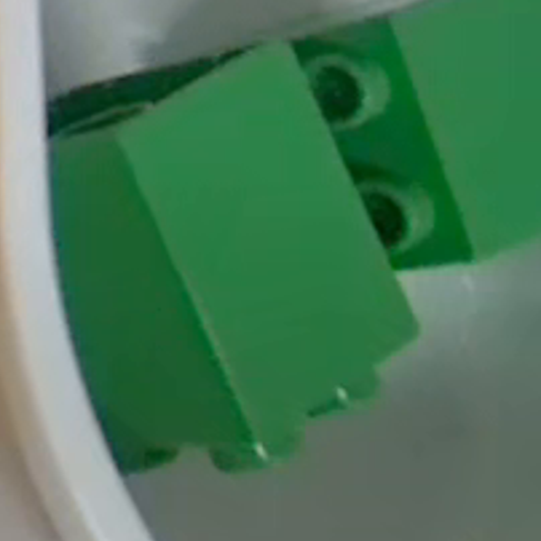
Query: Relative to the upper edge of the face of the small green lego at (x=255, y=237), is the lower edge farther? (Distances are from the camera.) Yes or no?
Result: No.
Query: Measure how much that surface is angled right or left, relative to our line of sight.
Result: Right by 51 deg.
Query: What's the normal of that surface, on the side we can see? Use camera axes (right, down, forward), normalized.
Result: (0.77, -0.14, -0.63)
